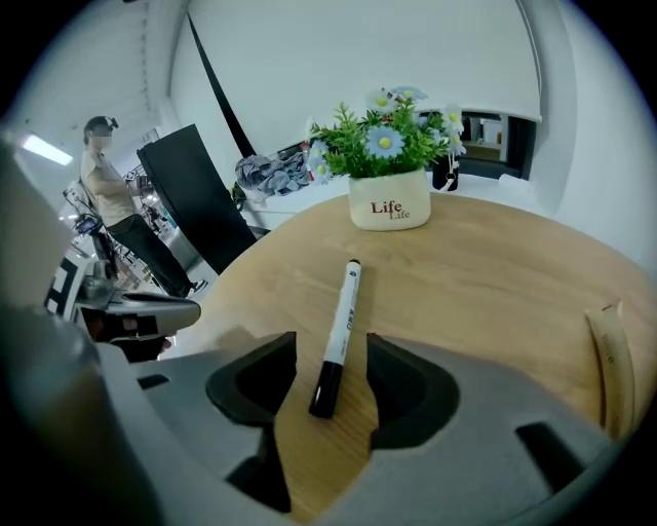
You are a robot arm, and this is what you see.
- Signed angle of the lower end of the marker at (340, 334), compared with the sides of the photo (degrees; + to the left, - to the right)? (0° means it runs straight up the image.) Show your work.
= Ends: lower (319, 417); upper (355, 259)
Result: 13
